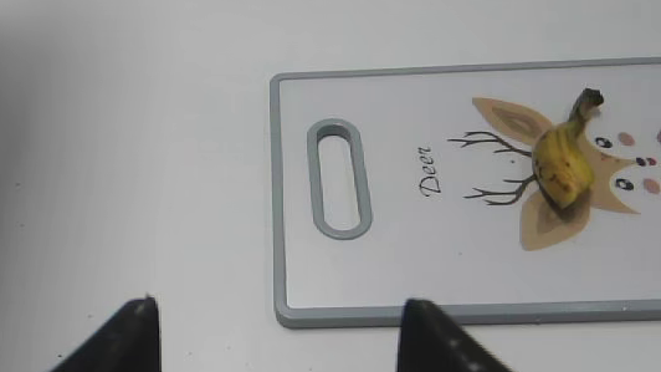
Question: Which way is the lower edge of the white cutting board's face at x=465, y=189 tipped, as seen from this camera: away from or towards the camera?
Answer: Towards

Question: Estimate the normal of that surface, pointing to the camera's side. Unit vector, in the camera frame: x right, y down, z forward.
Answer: [0.03, -0.62, -0.78]

